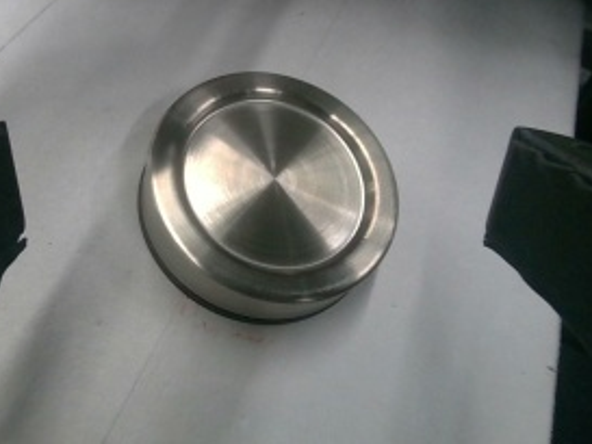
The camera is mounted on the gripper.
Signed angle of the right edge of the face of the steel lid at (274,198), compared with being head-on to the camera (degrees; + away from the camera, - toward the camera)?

19

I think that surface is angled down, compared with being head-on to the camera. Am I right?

no

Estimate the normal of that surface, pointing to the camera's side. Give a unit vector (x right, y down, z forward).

[0.34, -0.37, -0.87]

